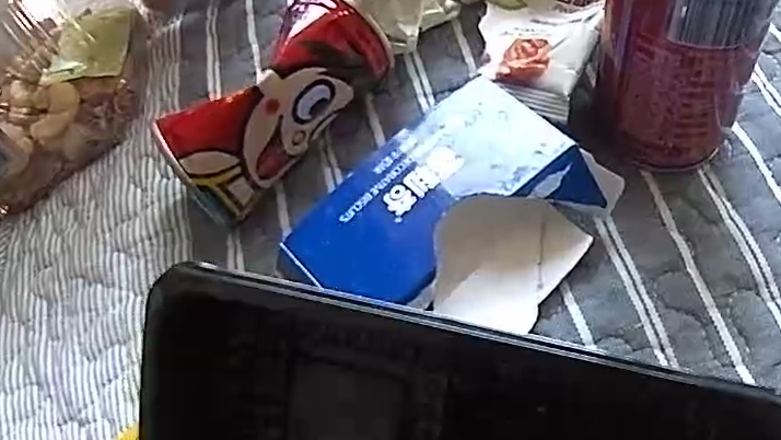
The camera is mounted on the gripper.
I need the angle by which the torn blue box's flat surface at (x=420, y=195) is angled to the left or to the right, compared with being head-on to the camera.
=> To the left by 15 deg.
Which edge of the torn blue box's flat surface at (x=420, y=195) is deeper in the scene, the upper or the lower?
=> The upper edge.
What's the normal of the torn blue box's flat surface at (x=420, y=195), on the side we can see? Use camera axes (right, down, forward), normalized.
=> (-0.26, -0.48, -0.84)
